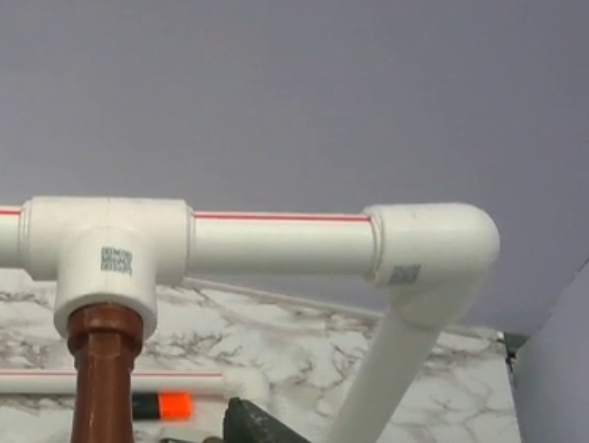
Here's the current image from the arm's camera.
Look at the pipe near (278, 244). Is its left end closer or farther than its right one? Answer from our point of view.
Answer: closer
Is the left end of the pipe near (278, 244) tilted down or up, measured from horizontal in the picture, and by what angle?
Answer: 0 deg
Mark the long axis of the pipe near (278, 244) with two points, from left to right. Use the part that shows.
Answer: (188, 243) and (376, 245)
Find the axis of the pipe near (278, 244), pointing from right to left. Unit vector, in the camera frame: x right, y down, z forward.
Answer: [-0.95, -0.03, -0.30]
